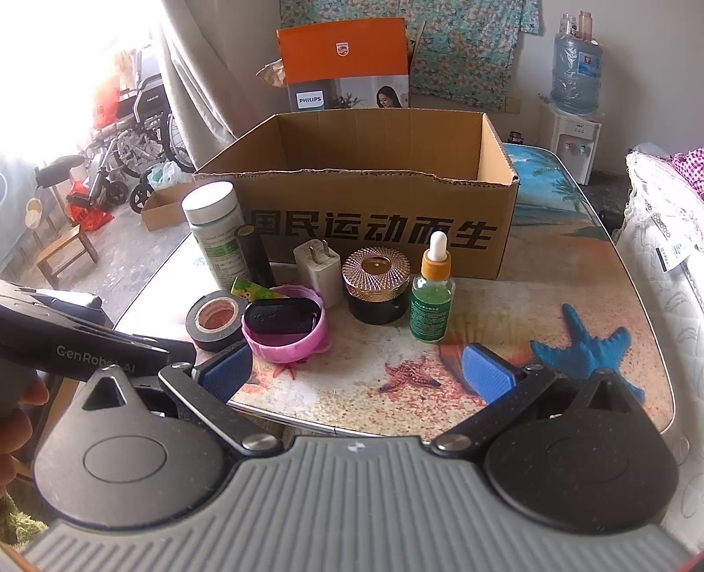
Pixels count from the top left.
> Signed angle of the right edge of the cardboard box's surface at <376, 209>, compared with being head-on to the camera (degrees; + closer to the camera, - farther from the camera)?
11
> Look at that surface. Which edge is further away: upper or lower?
lower
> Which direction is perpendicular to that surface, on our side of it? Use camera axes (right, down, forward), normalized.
x=-0.22, y=0.72, z=-0.65
